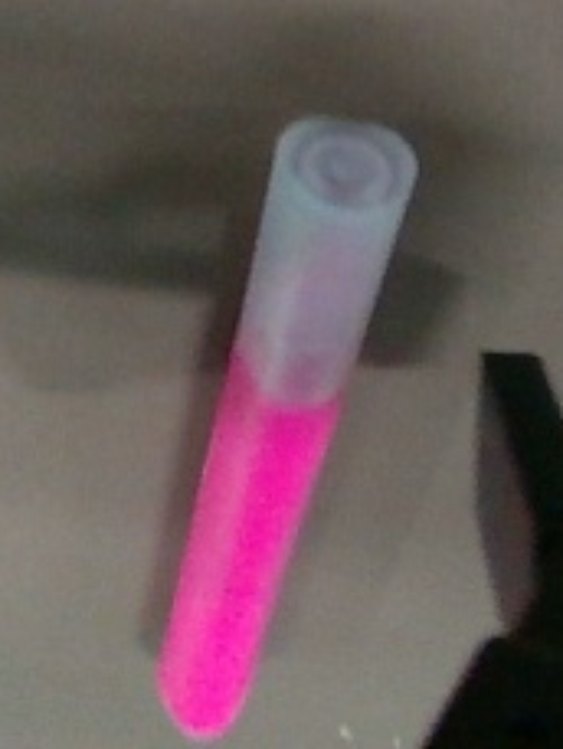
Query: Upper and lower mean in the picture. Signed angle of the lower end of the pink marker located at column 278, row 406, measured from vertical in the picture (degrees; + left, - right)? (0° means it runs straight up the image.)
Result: 16
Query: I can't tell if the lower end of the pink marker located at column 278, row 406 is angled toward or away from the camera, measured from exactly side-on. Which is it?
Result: away
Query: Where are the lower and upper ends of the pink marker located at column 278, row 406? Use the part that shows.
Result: column 186, row 735 and column 358, row 119
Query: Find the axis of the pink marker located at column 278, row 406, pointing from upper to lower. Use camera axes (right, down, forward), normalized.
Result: (-0.17, 0.61, 0.77)
